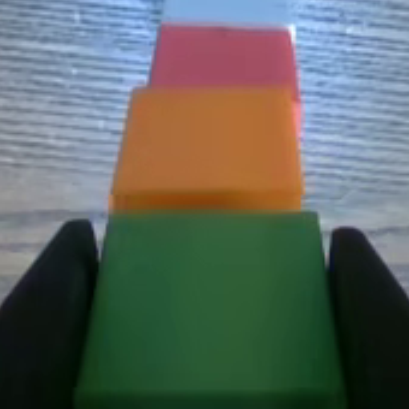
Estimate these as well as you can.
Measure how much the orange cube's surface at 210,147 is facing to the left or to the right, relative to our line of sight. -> 1 degree right
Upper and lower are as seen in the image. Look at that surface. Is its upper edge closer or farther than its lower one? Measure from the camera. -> Farther
